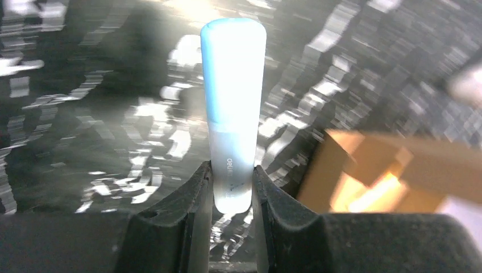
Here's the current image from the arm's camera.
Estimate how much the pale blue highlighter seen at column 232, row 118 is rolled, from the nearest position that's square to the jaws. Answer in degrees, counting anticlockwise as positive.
-1
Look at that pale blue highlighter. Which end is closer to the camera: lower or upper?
The upper end.
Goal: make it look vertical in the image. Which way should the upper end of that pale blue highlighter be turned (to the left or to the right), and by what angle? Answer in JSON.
{"turn": "left", "degrees": 1}
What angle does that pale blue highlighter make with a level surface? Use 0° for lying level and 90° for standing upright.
8°.
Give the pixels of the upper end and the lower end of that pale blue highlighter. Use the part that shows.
column 233, row 18 and column 230, row 213
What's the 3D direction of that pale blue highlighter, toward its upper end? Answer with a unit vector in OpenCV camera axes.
x=0.04, y=-0.77, z=-0.64
